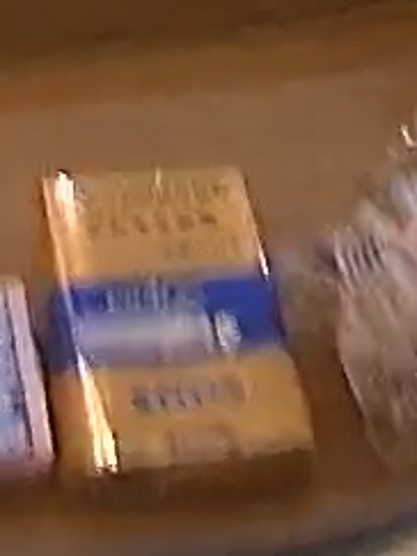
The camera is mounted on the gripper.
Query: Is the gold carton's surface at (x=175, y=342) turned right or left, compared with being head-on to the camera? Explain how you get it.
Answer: Normal (right, down, forward): [0.16, -0.52, -0.84]
Result: Right.
